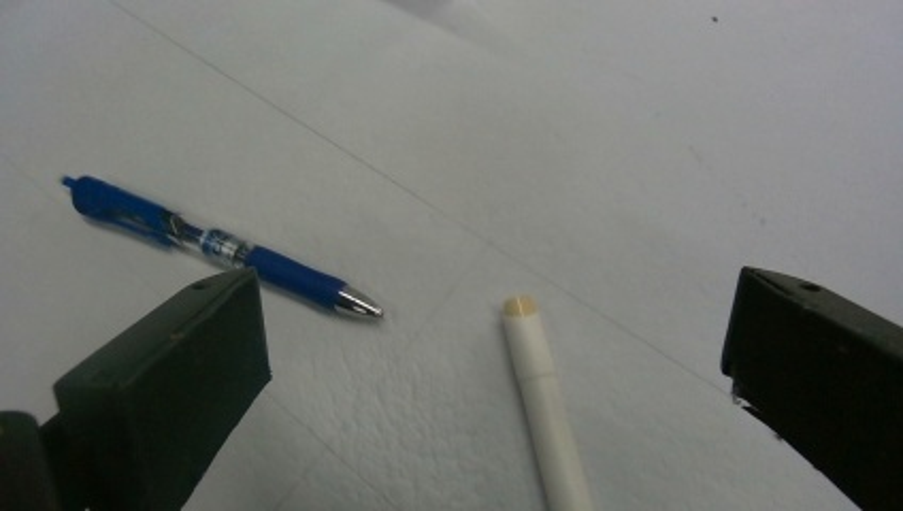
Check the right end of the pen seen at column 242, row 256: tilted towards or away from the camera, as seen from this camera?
Towards

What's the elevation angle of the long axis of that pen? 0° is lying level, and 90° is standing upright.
1°

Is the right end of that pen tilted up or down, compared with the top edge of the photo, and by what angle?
Down by 21°

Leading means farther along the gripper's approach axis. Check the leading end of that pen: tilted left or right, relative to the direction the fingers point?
Left

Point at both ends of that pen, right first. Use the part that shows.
column 384, row 311 and column 59, row 185

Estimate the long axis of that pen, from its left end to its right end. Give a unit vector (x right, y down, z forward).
(0.93, 0.32, -0.19)

